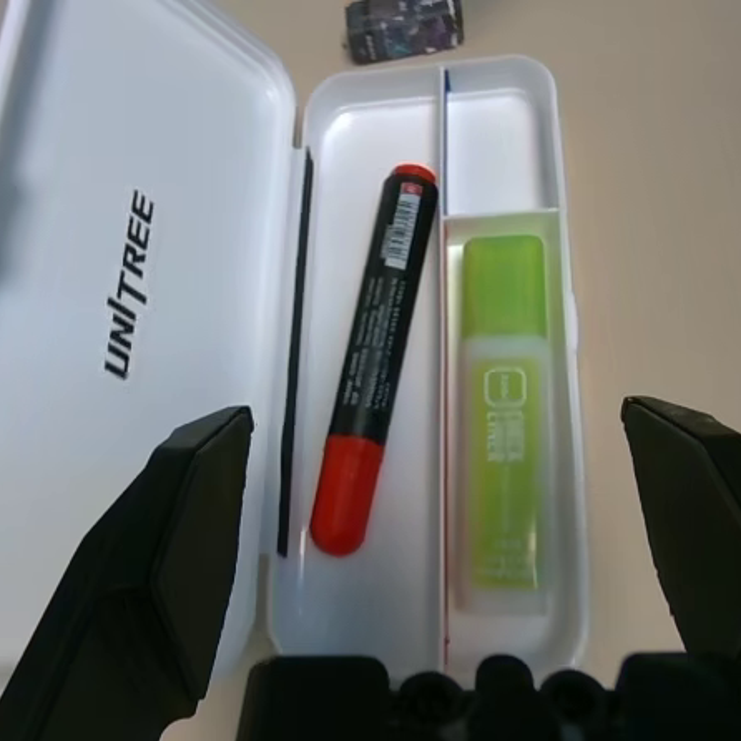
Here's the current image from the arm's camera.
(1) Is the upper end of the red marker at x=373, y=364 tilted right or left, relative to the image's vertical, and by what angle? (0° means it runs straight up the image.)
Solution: Right by 13 degrees
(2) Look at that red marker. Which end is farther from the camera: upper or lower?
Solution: The upper end
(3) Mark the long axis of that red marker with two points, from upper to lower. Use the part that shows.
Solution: x=418, y=167 and x=329, y=555
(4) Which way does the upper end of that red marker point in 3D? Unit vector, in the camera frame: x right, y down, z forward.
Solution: x=0.21, y=-0.93, z=0.31
